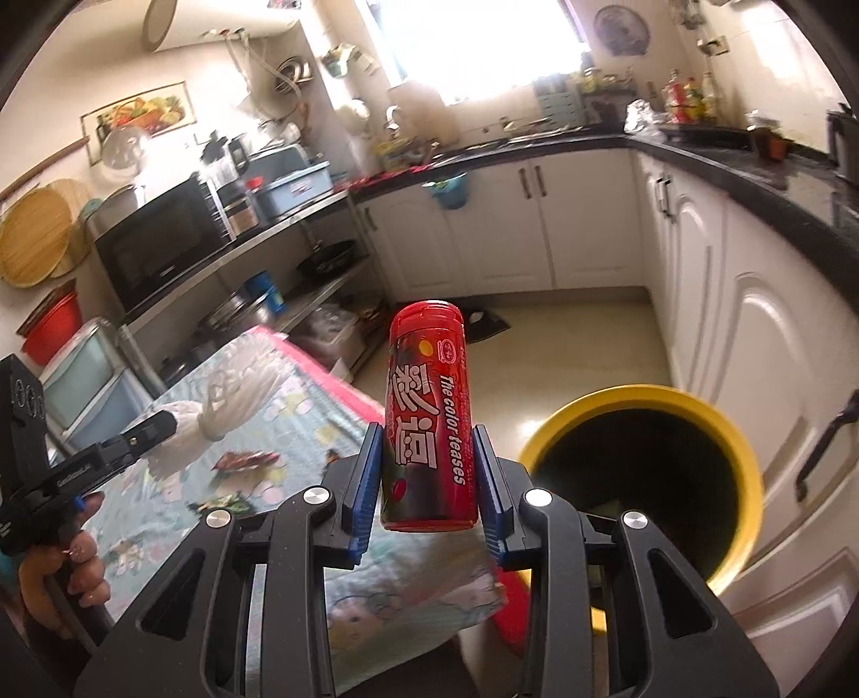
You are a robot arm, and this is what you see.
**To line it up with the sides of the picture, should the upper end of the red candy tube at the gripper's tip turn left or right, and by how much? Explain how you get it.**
Ends: upper column 424, row 300; lower column 432, row 533
Result: turn it right by 2°

